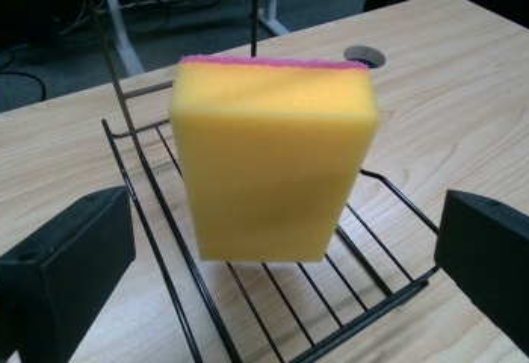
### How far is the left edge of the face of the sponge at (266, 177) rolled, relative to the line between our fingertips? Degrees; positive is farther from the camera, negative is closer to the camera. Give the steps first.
Normal (right, down, forward): [0.01, 0.77, -0.63]
Line between the fingertips: [1.00, 0.00, 0.04]
Result: 1

